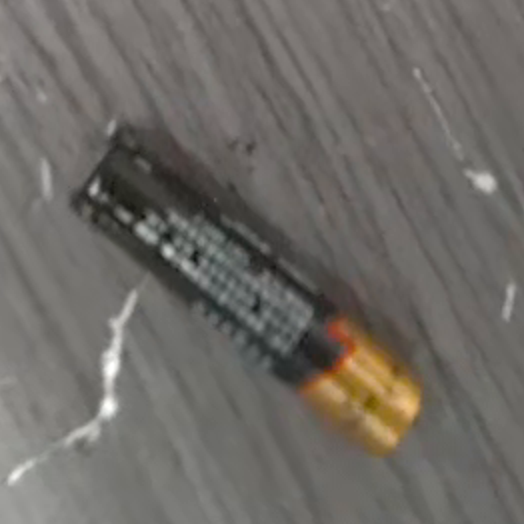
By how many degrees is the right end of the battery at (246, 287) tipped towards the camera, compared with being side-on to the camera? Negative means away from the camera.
-14
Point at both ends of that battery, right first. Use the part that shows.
(409, 430) and (96, 155)
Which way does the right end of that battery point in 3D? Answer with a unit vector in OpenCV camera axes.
x=0.76, y=0.60, z=0.24
